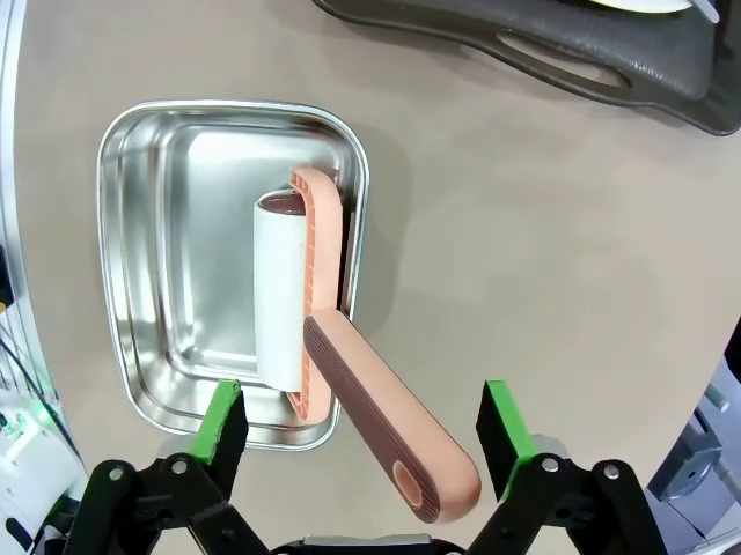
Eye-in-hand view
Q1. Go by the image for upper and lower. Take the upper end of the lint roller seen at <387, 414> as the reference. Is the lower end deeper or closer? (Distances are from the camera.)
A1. Closer.

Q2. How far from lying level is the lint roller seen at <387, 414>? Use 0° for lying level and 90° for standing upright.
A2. 67 degrees.

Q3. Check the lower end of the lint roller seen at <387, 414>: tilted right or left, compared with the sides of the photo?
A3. Right.

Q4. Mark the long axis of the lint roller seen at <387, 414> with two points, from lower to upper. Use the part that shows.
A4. <462, 516> and <315, 310>

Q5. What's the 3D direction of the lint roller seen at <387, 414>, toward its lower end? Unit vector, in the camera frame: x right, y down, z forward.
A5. [0.41, 0.40, -0.82]

